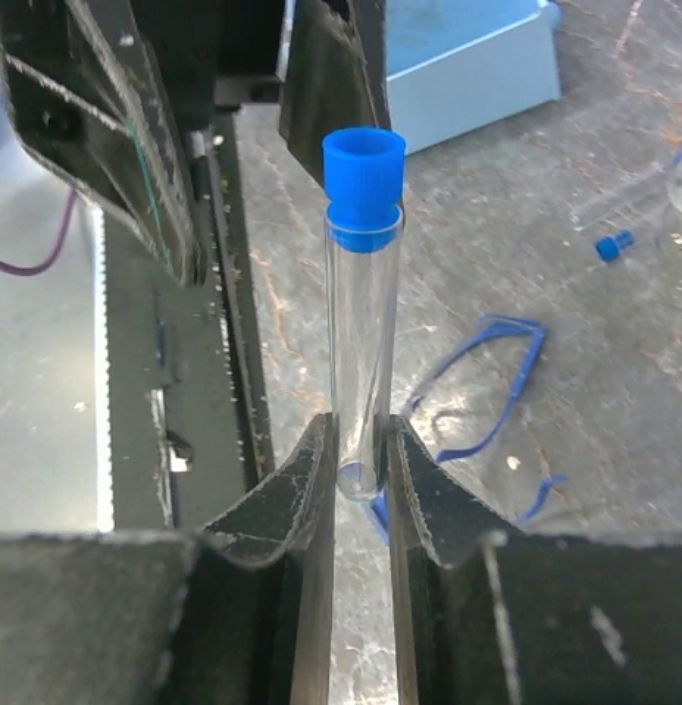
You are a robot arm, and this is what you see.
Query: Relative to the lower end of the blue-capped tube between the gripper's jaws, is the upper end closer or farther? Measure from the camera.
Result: closer
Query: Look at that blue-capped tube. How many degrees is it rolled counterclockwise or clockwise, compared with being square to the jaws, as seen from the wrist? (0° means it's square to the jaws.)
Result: clockwise by 1°
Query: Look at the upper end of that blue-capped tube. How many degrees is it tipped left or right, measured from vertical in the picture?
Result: 0°
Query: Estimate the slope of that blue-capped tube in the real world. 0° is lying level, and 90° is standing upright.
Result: 54°
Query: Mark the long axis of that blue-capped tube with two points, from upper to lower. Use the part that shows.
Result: <361, 128> and <361, 500>
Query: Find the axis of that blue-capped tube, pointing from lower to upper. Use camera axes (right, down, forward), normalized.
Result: x=-0.02, y=-0.75, z=-0.66
